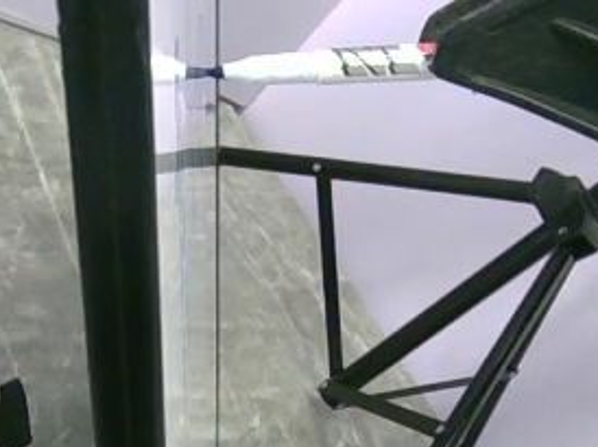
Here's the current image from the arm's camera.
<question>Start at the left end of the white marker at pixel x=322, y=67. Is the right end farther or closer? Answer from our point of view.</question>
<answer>Farther</answer>
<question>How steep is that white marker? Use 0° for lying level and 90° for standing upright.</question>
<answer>41°</answer>
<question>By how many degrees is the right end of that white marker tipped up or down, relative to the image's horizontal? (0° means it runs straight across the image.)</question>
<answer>Up by 2°</answer>
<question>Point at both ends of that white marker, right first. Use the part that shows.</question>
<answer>x=434, y=62 and x=212, y=72</answer>
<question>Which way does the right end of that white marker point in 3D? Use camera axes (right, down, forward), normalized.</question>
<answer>[0.99, -0.03, 0.14]</answer>
